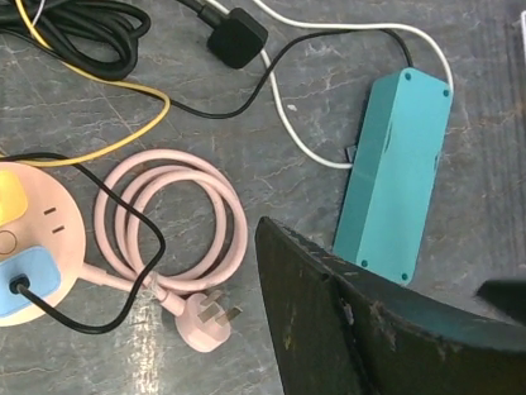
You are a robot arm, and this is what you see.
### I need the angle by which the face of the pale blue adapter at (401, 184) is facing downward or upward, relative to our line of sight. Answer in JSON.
{"direction": "up", "degrees": 4}

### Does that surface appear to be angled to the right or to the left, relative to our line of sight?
Right

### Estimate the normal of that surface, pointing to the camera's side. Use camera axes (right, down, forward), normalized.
(0.44, -0.03, -0.90)

